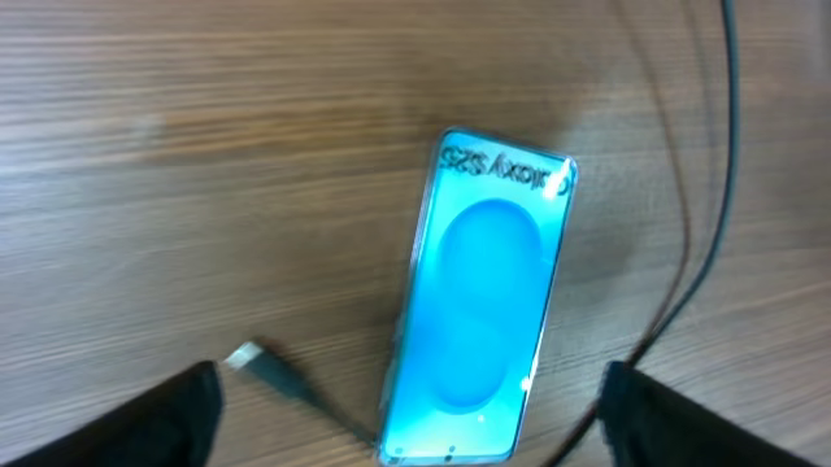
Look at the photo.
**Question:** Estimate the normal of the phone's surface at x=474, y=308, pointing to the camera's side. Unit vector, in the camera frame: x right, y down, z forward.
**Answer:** x=0.31, y=0.11, z=-0.94

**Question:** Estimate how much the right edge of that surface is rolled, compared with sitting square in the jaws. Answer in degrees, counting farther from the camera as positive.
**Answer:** 18

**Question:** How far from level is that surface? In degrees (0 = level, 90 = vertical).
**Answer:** 1°.

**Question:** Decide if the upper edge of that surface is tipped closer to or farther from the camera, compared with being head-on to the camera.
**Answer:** Closer.

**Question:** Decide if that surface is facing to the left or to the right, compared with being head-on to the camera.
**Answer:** Right.

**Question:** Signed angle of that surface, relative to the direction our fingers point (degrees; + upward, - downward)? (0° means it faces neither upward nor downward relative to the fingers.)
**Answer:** 19

